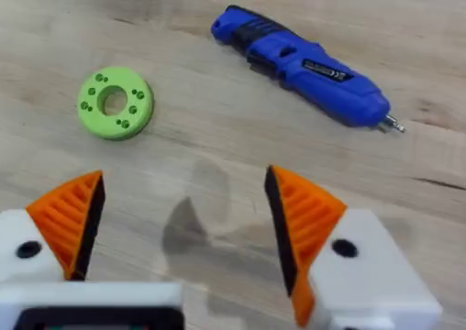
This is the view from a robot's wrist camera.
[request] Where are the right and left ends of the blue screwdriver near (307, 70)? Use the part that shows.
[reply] (402, 133) and (220, 12)
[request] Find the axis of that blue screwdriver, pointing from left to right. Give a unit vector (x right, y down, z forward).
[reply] (0.78, 0.62, -0.10)
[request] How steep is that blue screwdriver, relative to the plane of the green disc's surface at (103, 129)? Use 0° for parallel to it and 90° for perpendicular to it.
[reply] 0°.
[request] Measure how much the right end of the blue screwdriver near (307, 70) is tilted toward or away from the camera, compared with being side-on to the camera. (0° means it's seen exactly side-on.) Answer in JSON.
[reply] {"direction": "toward", "degrees": 6}
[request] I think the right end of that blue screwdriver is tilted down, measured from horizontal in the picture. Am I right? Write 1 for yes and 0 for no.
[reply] 1
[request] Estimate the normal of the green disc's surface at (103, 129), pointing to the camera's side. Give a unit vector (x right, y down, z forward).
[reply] (0.01, -0.17, -0.99)
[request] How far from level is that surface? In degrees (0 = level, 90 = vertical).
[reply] 0°.
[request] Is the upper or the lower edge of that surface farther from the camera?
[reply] Upper.
